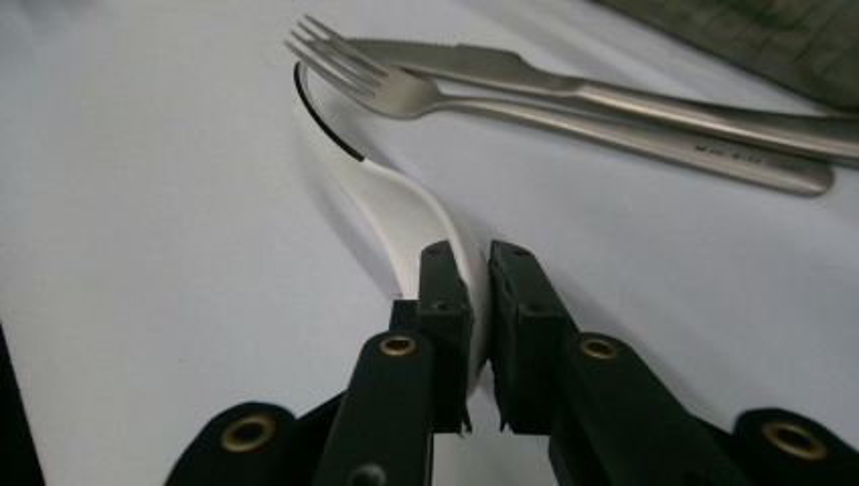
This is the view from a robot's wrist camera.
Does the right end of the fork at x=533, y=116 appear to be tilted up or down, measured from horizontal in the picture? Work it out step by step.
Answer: Ends: right x=833, y=181; left x=284, y=64
Result: Down
